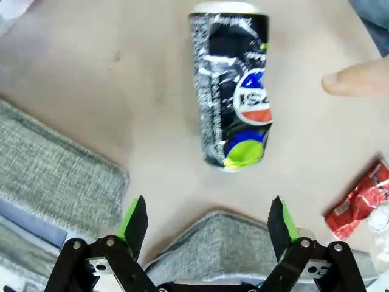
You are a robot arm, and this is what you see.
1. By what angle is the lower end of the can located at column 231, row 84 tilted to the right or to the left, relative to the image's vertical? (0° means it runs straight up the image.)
3 degrees to the right.
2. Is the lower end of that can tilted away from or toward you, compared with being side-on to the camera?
Away from me.
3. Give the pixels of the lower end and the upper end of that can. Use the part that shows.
column 234, row 169 and column 225, row 0
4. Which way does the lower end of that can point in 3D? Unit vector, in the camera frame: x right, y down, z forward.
(0.12, 0.84, 0.54)
